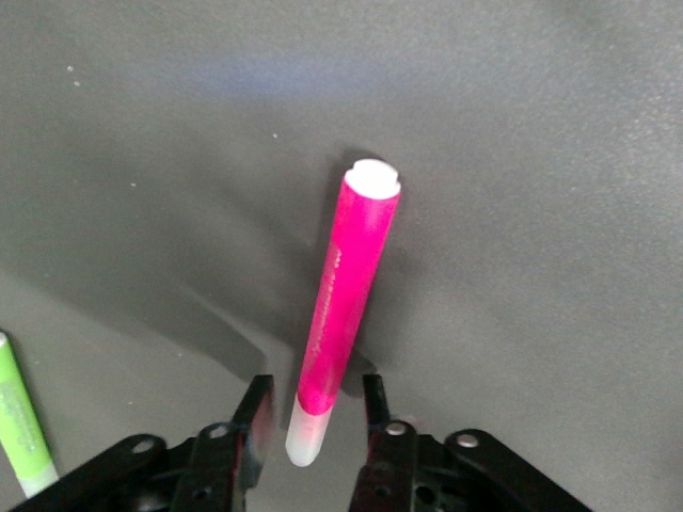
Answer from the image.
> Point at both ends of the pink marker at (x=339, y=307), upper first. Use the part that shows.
(x=379, y=160) and (x=296, y=465)
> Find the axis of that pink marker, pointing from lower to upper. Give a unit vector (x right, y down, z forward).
(0.21, -0.82, -0.53)
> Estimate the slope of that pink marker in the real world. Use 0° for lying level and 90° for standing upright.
0°
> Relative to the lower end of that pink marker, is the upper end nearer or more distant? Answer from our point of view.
nearer
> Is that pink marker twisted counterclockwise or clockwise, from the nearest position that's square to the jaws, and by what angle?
15° CW
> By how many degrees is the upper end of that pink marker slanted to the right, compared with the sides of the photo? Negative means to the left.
15
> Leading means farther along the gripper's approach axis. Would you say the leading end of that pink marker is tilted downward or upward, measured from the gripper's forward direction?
down
